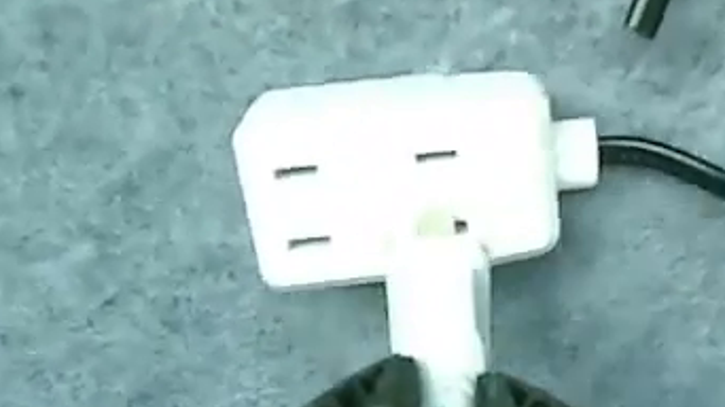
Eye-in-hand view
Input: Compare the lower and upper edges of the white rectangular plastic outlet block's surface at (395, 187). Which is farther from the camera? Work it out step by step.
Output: Normal (right, down, forward): [-0.09, 0.39, -0.92]
Result: lower
